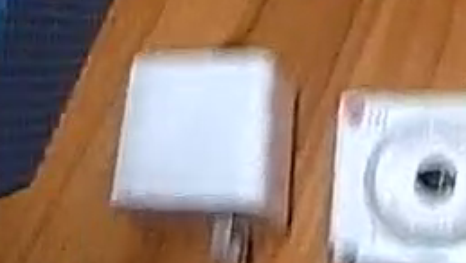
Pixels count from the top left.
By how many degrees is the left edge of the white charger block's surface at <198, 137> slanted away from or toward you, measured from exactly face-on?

24 degrees away from me

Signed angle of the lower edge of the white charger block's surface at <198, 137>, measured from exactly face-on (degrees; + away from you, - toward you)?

-26

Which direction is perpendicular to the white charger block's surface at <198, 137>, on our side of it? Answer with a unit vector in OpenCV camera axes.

[-0.34, -0.41, -0.85]

